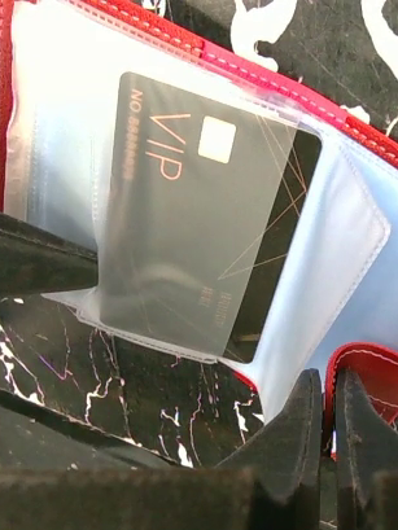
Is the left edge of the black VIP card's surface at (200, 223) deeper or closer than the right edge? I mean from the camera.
deeper

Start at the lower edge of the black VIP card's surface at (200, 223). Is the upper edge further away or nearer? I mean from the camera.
nearer

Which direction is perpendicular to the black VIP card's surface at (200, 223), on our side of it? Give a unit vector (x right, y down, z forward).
x=-0.31, y=0.46, z=-0.83

